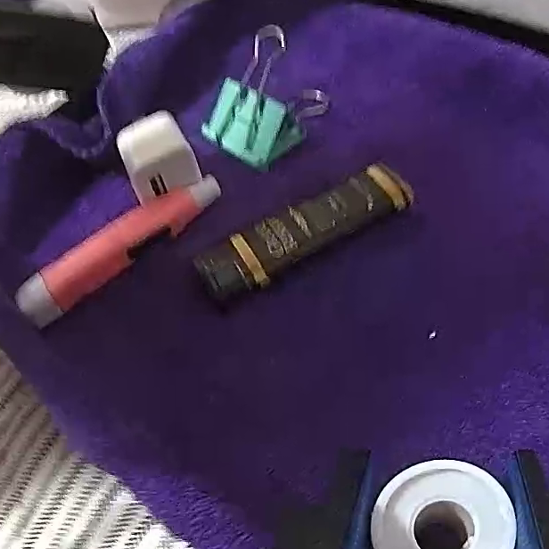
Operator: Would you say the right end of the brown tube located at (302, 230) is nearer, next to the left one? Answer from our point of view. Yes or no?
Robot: No.
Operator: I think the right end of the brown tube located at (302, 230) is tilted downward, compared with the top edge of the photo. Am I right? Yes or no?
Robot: No.
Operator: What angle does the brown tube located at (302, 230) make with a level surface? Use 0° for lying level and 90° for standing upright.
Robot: 1°.
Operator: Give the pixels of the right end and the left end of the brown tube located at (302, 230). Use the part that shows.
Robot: (402, 174) and (205, 289)
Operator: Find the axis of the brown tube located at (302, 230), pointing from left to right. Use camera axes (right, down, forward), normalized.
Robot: [0.84, -0.51, 0.19]
